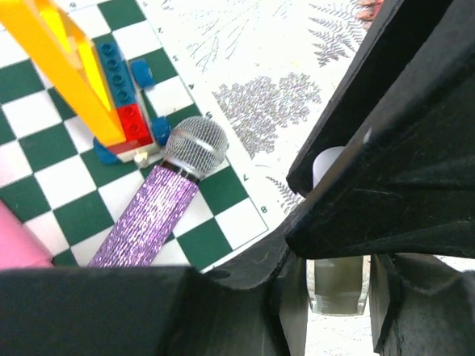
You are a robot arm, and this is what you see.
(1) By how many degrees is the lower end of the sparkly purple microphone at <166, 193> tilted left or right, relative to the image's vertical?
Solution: 34° left
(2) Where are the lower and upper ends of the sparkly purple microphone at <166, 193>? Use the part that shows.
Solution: <111, 276> and <215, 122>
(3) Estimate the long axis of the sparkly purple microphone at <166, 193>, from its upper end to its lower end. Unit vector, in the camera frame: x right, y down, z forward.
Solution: x=-0.51, y=0.85, z=-0.11
